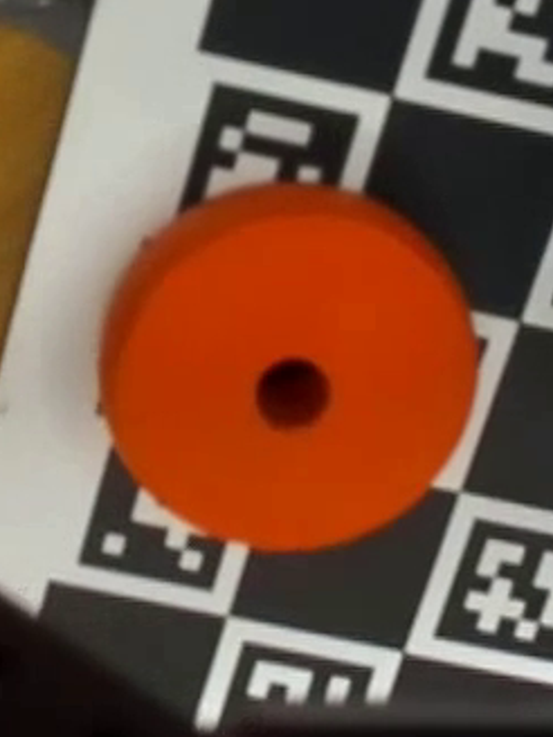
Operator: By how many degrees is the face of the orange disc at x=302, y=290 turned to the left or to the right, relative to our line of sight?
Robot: Right by 10 degrees
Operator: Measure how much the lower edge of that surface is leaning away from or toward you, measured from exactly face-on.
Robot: Away by 22 degrees
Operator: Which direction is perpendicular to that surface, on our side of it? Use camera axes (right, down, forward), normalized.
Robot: x=0.14, y=0.41, z=-0.90
